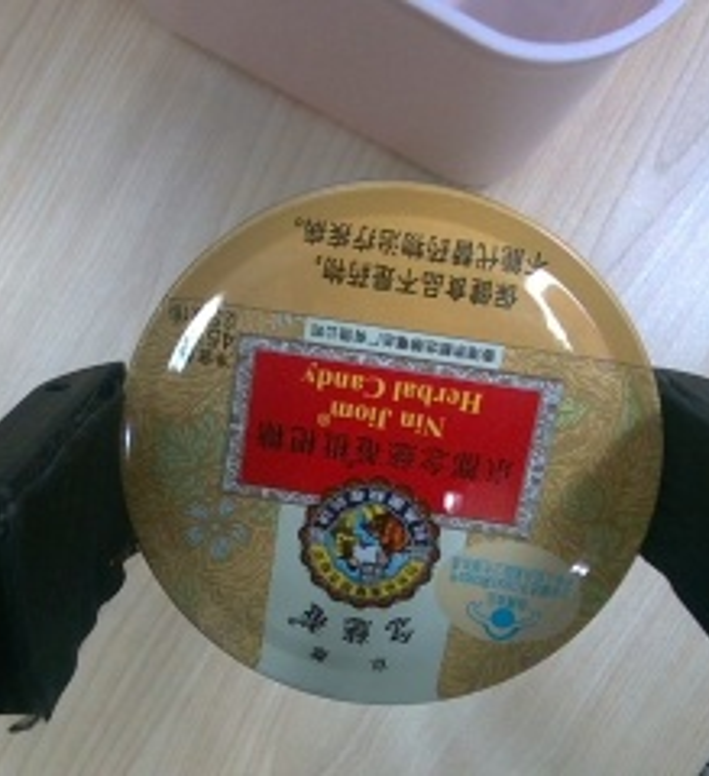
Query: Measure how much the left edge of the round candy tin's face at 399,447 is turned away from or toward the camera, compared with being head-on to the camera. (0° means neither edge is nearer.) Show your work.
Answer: Normal (right, down, forward): [0.00, 0.15, -0.99]
Result: 4° toward.
